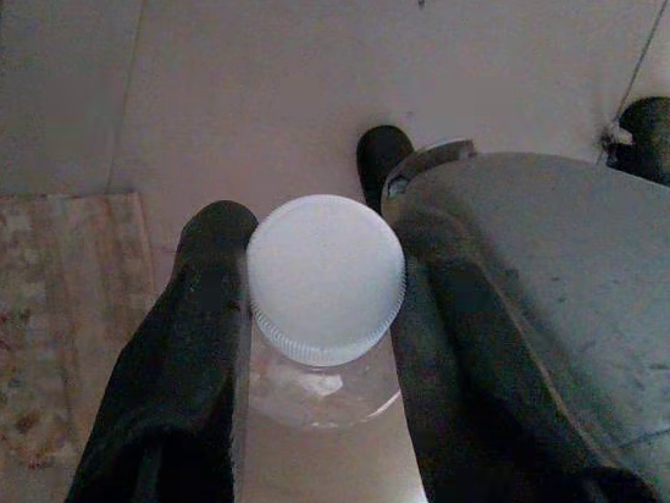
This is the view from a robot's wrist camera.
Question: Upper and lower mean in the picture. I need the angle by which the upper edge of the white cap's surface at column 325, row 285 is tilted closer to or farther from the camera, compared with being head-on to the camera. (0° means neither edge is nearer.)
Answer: 5 deg farther

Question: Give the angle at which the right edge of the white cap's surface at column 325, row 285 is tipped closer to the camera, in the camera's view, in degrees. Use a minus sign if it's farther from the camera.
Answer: -2

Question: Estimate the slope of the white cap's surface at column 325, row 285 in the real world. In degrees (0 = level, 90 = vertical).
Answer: 25 deg

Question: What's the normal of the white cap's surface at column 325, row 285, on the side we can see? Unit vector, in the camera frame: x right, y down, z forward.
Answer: [0.05, -0.16, -0.99]

